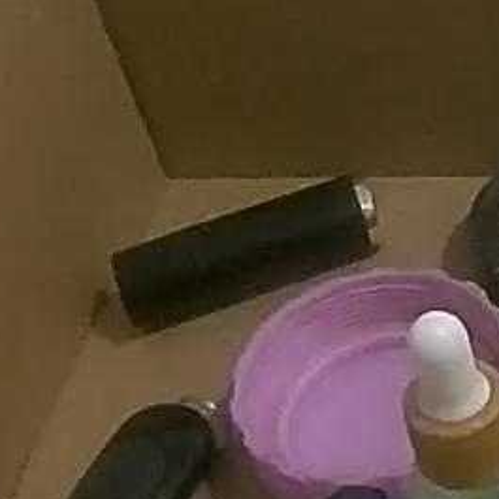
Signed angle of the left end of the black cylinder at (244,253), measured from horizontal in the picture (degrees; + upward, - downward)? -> -19
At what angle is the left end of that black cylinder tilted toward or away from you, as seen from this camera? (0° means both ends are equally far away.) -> 6 deg away.
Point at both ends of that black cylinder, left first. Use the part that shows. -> (116,297) and (373,210)
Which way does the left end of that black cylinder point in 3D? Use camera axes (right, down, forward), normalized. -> x=-0.95, y=0.31, z=0.09
